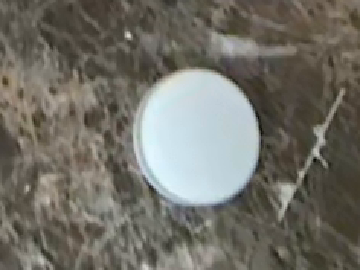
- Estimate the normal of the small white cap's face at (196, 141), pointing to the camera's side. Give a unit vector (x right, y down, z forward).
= [0.14, -0.05, -0.99]
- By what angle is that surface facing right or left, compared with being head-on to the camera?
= Right by 9 degrees
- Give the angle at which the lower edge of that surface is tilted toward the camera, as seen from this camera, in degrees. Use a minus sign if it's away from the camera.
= 3
